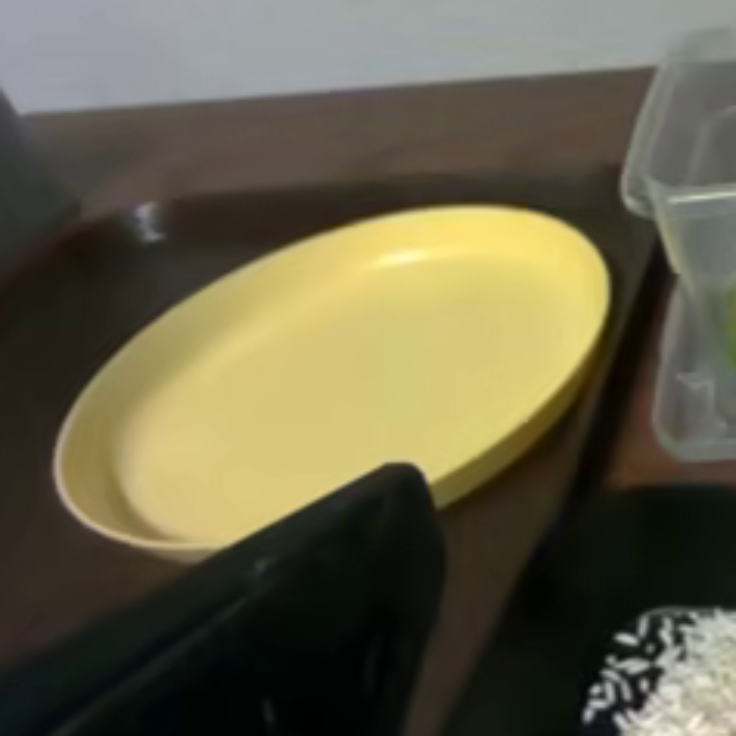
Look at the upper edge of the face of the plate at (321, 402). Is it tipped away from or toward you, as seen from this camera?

Away from me.

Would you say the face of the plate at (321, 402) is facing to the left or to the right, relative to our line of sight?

To the left.

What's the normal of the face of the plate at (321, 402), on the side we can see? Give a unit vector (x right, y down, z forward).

x=-0.35, y=-0.76, z=-0.55

